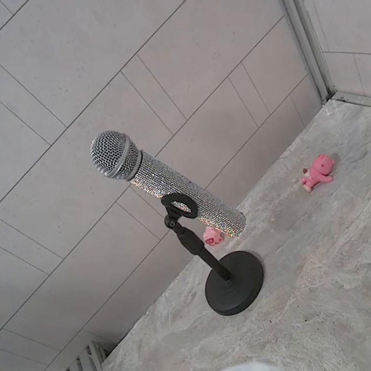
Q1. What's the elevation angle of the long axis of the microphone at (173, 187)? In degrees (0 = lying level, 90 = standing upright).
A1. 75 degrees.

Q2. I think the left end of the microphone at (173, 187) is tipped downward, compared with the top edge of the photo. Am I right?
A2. Nope.

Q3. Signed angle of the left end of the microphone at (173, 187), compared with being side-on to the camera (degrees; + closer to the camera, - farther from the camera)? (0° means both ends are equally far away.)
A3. 29

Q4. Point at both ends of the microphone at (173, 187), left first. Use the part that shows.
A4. (93, 141) and (244, 227)

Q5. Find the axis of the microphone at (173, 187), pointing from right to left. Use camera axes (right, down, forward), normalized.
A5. x=-0.77, y=-0.42, z=-0.48

